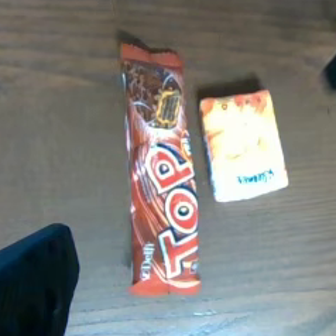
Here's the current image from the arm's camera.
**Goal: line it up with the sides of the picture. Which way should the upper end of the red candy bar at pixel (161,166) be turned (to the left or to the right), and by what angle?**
turn it 3 deg to the right

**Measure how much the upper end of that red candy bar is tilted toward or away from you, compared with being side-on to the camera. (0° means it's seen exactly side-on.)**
5 deg away from me

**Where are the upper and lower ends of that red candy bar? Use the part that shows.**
(155,43) and (168,297)

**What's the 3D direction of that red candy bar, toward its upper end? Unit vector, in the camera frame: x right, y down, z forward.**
[-0.07, -0.99, 0.08]

